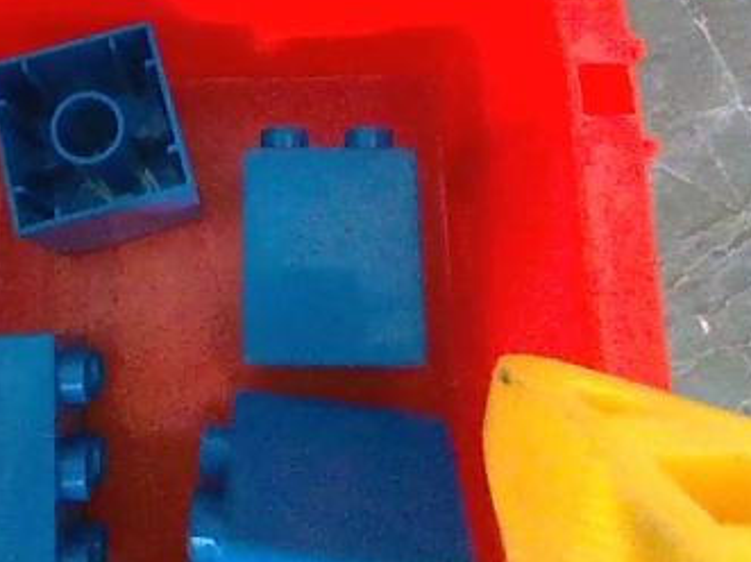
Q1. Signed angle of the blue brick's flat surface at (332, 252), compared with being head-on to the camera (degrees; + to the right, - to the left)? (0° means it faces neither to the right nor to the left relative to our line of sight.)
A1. 6

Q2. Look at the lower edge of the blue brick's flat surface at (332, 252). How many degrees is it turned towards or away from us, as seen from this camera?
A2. Towards us by 4°

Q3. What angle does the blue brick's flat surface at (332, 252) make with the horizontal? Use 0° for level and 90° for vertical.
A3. 2°

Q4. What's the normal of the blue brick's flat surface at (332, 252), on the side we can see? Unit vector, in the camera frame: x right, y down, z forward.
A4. [0.14, -0.04, -0.99]

